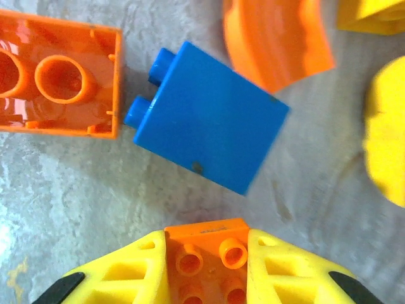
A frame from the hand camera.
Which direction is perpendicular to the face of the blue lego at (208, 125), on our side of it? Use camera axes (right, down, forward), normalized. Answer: [0.24, 0.16, -0.96]
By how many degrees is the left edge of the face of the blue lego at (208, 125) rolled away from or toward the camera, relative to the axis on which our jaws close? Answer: toward the camera by 14 degrees
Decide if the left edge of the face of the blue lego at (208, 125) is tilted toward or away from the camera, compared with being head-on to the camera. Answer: toward the camera
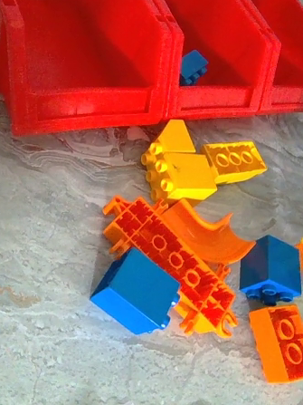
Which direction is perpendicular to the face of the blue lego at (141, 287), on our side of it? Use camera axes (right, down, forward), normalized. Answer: [0.48, -0.44, -0.76]
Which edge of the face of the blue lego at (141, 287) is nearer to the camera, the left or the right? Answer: the left edge
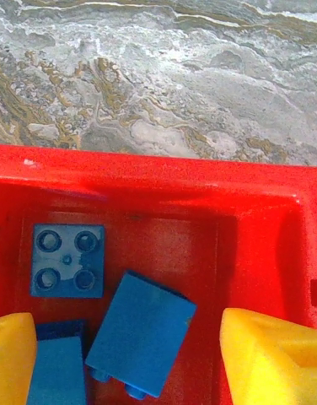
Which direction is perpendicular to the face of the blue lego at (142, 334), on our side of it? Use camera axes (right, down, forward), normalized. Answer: [0.11, -0.12, -0.99]
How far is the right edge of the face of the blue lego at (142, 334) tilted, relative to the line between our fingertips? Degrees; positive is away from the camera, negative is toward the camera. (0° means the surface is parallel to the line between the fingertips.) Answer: 1
